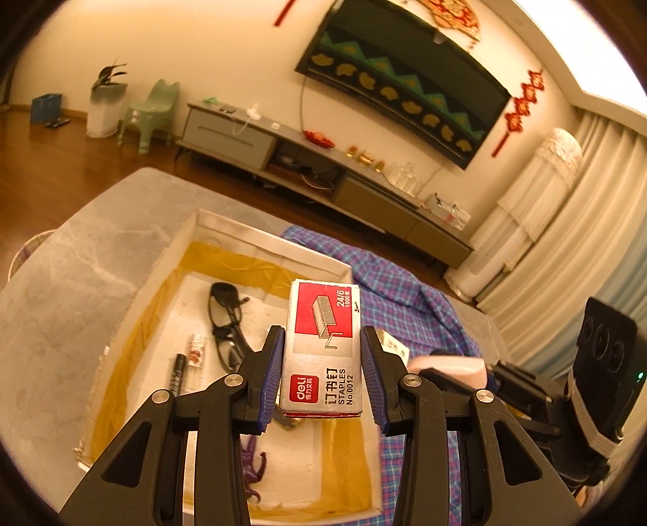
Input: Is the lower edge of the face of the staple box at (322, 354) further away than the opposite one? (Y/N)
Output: N
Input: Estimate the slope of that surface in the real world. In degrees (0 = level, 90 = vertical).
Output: 25 deg
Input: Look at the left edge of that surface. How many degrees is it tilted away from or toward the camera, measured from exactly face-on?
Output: 8 deg toward the camera
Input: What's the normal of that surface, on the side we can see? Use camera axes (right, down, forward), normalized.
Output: (0.14, -0.56, -0.82)
